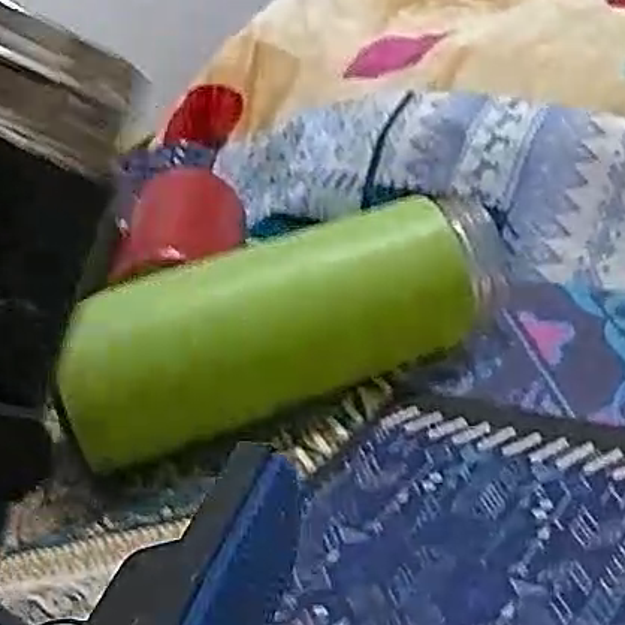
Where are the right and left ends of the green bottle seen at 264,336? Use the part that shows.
473,260 and 57,411
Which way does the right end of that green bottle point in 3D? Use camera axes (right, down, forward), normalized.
x=0.92, y=-0.33, z=0.22
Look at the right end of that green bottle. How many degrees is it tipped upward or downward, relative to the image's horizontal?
20° up
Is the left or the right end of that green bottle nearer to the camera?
left
